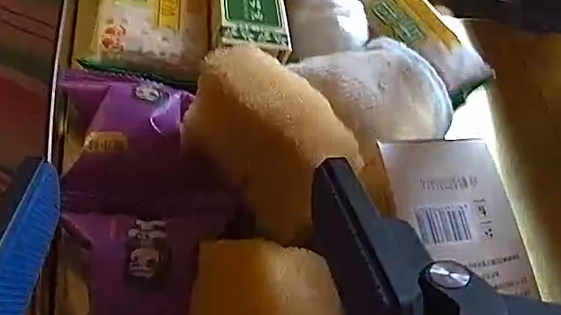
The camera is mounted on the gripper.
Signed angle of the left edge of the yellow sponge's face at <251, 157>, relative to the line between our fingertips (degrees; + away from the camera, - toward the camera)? 51
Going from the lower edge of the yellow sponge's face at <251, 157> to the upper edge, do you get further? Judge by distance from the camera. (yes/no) no
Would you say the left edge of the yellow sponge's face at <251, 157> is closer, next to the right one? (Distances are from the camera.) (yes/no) no
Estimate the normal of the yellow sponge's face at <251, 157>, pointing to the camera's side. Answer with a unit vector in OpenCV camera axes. [-0.65, 0.25, -0.72]
